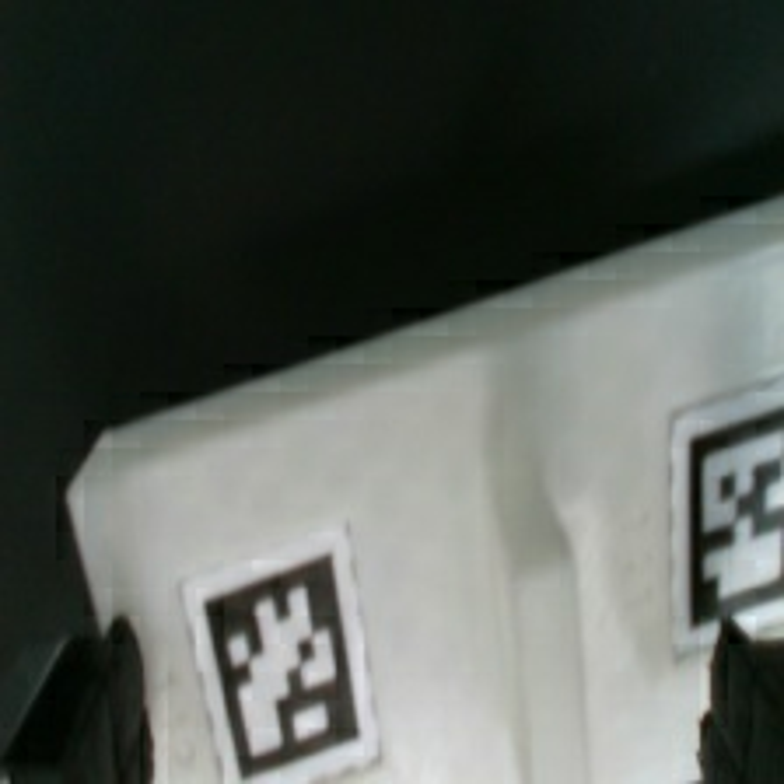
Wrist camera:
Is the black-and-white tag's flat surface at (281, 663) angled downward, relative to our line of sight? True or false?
True.

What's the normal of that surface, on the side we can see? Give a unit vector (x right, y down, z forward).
x=0.06, y=0.34, z=-0.94

